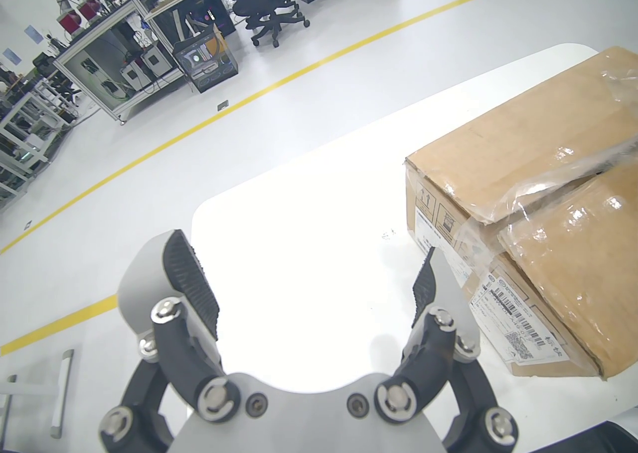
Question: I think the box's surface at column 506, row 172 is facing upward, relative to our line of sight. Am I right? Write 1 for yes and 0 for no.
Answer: 1

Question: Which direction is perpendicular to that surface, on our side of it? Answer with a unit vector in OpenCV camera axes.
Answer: [-0.28, -0.47, -0.83]

